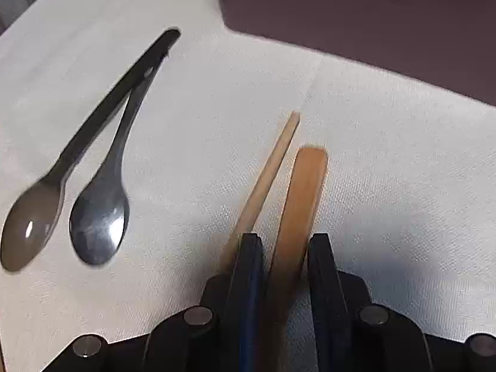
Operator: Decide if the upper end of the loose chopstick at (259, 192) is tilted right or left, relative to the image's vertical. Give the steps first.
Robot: Ends: upper (298, 112); lower (220, 272)
Result: right
